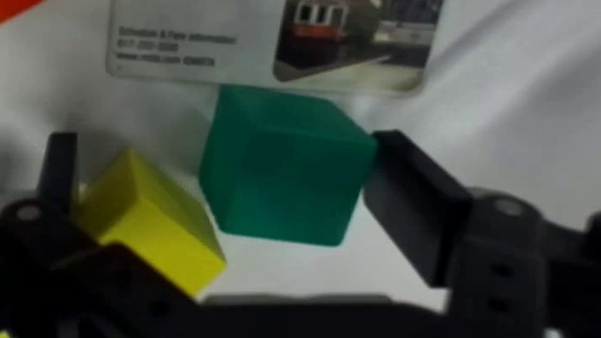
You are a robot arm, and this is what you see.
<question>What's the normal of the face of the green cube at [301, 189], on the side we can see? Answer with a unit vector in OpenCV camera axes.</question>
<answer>x=0.33, y=0.40, z=-0.85</answer>
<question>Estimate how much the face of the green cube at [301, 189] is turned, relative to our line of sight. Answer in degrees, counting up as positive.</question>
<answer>-27</answer>
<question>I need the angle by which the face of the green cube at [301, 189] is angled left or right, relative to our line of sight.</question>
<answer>22 deg right</answer>
